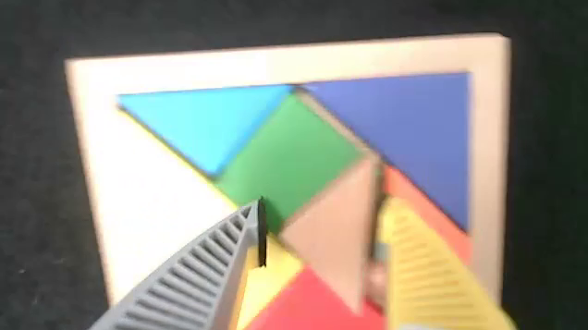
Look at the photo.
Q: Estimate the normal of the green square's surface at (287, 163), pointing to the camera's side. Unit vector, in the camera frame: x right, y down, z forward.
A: [0.03, 0.27, -0.96]
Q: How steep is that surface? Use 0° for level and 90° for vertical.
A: 2 degrees
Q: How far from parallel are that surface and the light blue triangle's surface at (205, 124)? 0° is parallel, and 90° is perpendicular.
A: 1 degree
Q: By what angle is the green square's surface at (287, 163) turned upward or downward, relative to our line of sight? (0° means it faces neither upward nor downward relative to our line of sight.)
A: 15 degrees down
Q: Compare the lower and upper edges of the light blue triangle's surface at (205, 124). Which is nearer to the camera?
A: upper
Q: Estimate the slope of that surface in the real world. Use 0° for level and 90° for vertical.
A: 1 degree
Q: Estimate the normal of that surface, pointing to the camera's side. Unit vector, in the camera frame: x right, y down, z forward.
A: [0.06, 0.27, -0.96]
